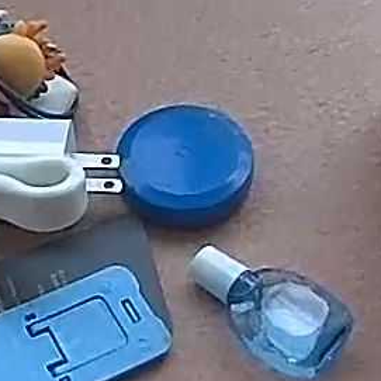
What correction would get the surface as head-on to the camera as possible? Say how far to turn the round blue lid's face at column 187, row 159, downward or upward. turn it 38° down
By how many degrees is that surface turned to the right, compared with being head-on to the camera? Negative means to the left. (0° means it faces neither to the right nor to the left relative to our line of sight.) 0
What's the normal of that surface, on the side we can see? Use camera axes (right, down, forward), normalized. [0.01, -0.59, -0.81]
